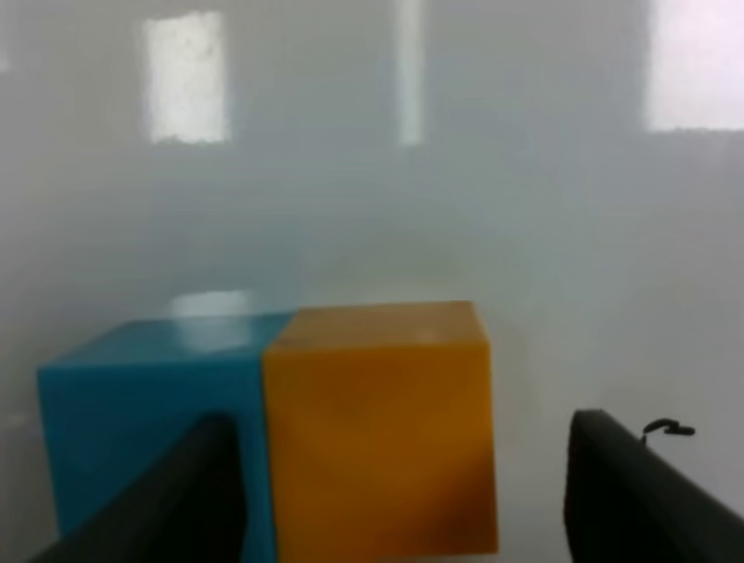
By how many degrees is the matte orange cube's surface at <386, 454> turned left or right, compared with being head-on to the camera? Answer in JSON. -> {"direction": "right", "degrees": 1}
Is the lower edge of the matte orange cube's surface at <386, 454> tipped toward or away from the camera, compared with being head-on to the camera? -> away
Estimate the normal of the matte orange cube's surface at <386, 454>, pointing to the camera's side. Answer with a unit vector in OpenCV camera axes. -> [0.00, 0.13, -0.99]
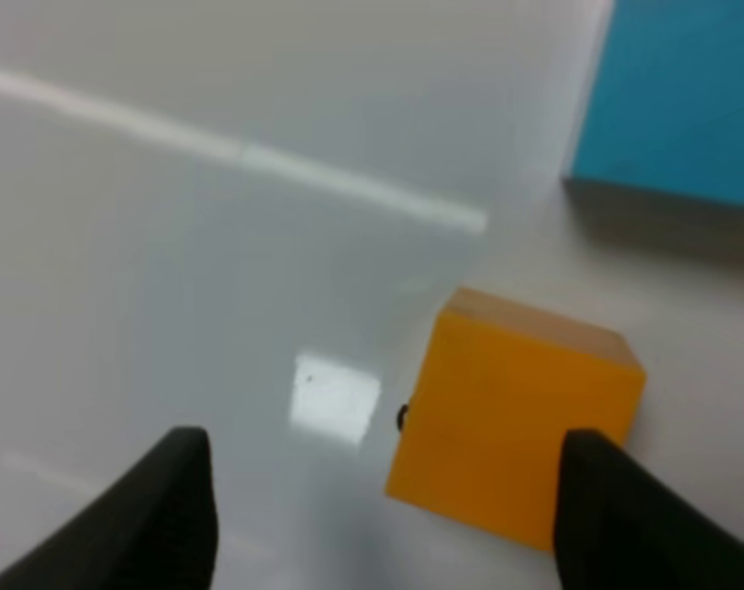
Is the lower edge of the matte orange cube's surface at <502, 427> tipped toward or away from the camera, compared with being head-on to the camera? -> away
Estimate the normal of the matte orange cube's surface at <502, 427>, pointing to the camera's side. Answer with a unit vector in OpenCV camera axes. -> [-0.23, 0.11, -0.97]
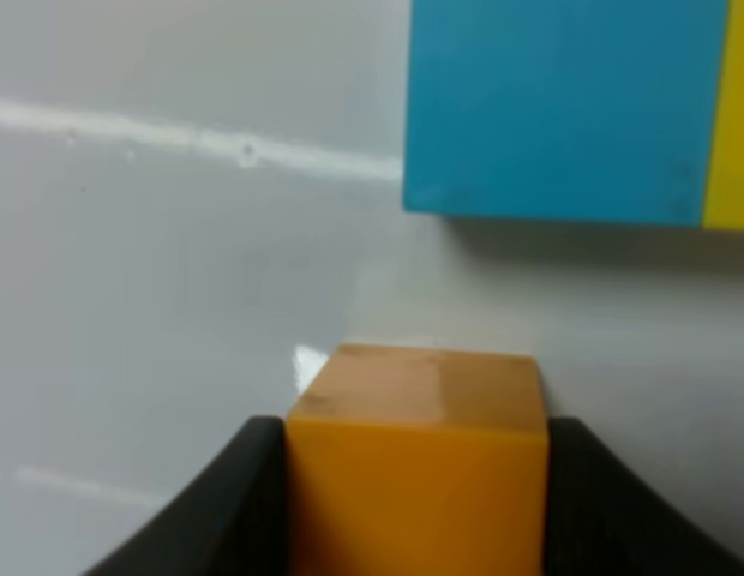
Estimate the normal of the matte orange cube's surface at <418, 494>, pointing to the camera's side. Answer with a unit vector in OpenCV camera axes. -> [-0.15, 0.17, -0.97]
